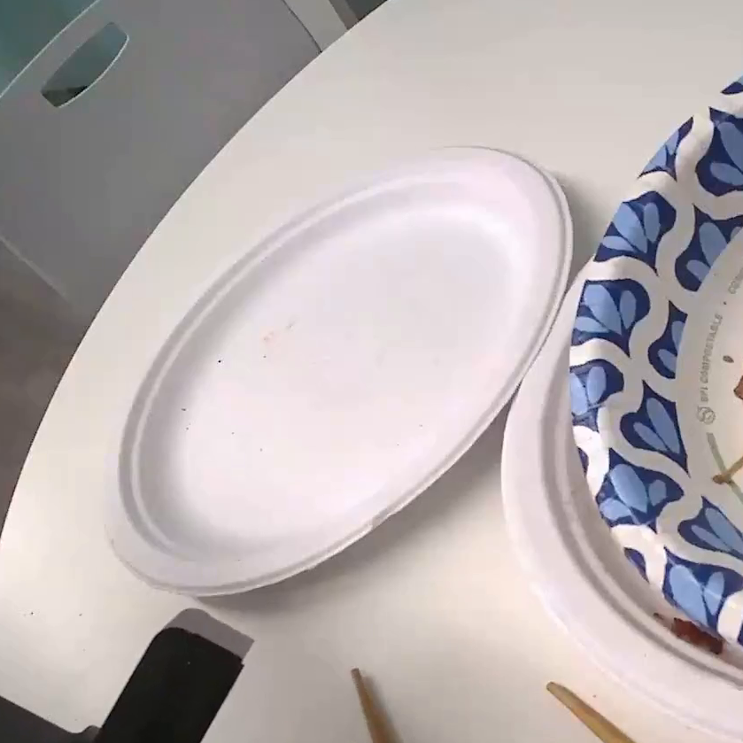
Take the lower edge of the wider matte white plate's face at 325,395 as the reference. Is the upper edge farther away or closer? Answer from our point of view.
Farther away.
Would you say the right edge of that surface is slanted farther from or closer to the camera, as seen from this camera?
Closer.
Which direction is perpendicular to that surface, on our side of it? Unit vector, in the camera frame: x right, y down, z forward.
[-0.55, -0.62, -0.56]
